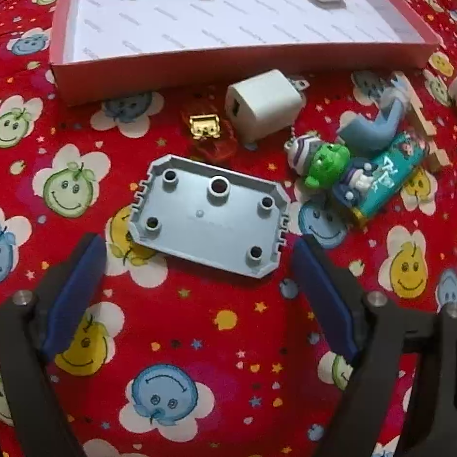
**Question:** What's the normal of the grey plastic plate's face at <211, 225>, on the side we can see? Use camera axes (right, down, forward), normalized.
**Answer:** (0.09, -0.33, -0.94)

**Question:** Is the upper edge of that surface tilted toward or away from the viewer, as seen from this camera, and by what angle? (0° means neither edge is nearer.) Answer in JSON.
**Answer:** {"direction": "away", "degrees": 20}

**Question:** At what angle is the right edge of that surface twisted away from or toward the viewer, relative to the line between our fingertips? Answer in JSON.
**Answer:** {"direction": "toward", "degrees": 1}

